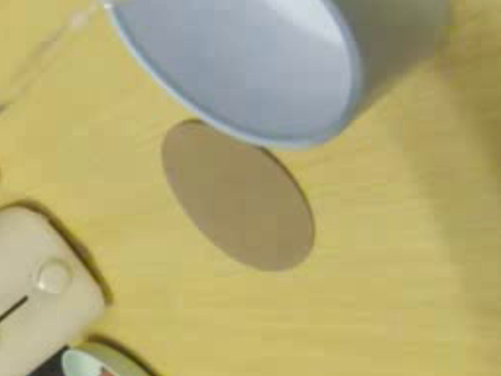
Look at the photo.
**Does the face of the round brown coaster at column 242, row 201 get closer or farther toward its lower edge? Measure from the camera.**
farther

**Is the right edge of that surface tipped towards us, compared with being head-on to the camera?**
yes

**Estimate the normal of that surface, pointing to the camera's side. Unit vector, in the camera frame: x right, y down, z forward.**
(-0.59, 0.52, -0.62)

